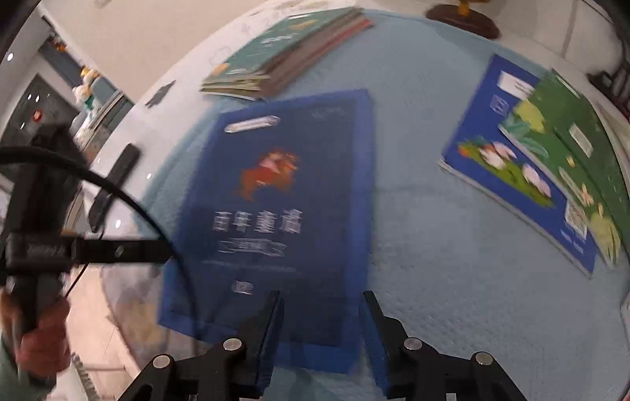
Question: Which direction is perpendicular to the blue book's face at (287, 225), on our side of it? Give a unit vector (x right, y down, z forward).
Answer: [-0.25, -0.45, -0.86]

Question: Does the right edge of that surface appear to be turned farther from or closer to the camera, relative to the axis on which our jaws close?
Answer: closer to the camera

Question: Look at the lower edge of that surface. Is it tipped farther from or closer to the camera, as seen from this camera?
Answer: closer to the camera

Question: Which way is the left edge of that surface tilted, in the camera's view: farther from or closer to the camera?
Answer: farther from the camera

